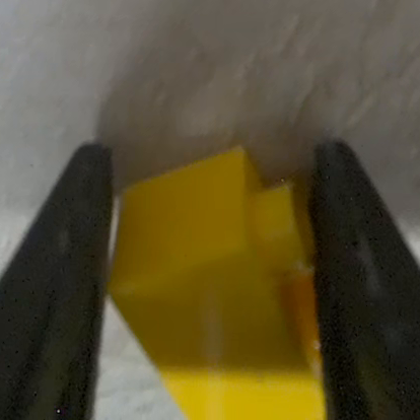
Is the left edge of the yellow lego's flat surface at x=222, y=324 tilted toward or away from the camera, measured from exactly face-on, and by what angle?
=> away by 2°
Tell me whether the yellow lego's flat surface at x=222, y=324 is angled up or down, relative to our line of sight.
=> down
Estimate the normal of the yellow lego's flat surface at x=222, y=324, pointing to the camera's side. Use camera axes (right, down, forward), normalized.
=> x=-0.03, y=0.74, z=-0.67
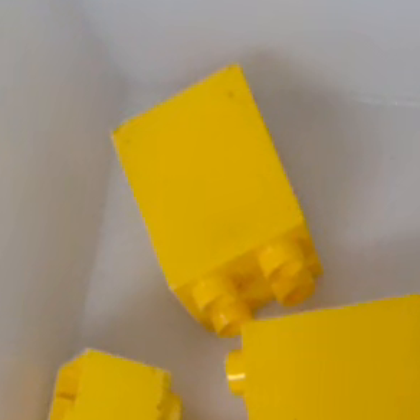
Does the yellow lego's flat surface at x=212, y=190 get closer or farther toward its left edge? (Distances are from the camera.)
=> farther
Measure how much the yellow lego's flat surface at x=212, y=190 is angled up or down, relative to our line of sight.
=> up by 22°
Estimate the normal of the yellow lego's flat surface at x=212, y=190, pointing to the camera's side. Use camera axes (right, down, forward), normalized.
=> x=-0.25, y=-0.35, z=-0.90
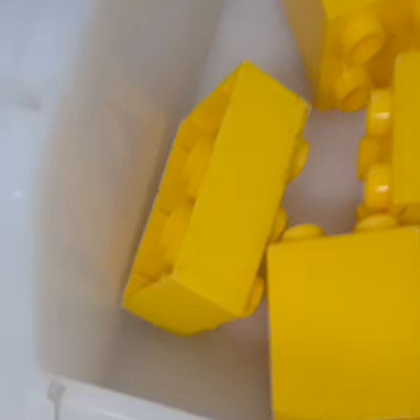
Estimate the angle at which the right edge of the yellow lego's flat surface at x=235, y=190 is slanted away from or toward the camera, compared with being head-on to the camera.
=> away by 24°
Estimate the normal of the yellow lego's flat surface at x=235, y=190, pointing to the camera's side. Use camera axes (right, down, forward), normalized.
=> x=0.36, y=-0.30, z=-0.88
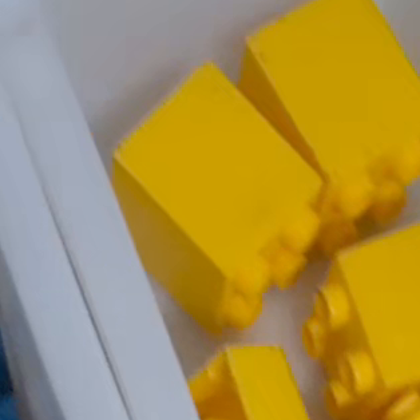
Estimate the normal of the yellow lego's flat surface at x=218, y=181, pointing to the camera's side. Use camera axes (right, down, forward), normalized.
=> x=0.03, y=-0.42, z=-0.91
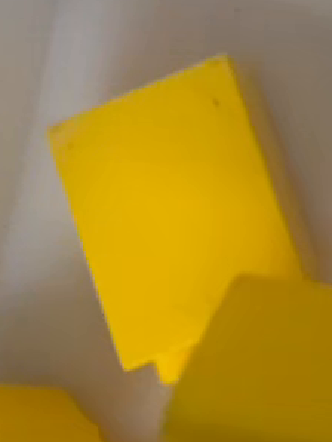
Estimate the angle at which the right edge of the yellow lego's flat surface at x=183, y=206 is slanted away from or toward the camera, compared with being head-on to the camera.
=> toward by 10°
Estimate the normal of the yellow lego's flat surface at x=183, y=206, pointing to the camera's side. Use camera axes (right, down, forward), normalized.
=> x=-0.18, y=0.13, z=-0.97
